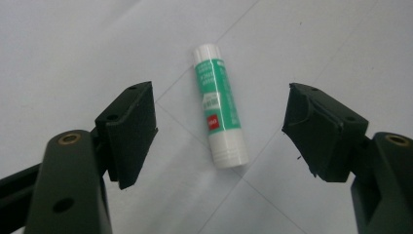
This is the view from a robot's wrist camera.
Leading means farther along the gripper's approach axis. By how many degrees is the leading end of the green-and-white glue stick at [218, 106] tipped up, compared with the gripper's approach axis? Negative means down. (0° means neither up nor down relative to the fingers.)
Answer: 60
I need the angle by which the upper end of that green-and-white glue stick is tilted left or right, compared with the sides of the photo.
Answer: Left by 13 degrees.
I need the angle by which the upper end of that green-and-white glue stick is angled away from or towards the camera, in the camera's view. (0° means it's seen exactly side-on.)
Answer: Away by 16 degrees.
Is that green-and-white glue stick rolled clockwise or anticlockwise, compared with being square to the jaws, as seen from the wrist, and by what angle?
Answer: Anticlockwise by 14 degrees.
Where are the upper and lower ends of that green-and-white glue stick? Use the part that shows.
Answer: [204, 44] and [232, 167]
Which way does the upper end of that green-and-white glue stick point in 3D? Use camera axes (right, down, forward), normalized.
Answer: x=-0.21, y=-0.95, z=0.22
